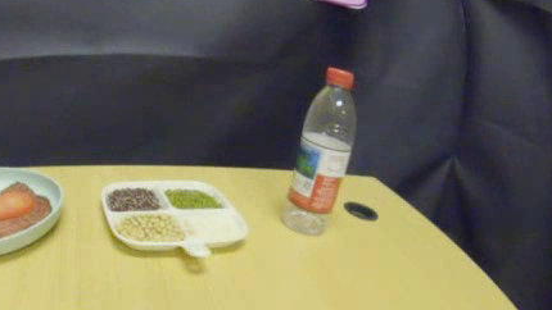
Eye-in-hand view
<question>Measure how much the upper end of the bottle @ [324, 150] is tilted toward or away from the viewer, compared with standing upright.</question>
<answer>away from the viewer by 7 degrees</answer>
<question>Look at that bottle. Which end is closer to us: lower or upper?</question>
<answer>the upper end</answer>
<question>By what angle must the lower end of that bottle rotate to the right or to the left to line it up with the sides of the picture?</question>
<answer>turn it to the right by 12 degrees</answer>
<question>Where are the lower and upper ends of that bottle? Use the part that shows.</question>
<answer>[302, 232] and [337, 68]</answer>
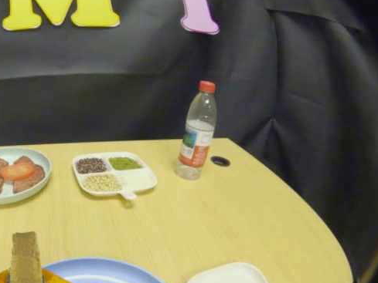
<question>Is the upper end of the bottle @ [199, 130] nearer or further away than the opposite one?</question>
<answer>nearer</answer>
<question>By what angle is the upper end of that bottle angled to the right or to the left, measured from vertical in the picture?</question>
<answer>to the right by 12 degrees</answer>
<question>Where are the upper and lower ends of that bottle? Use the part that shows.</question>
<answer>[206, 81] and [186, 179]</answer>
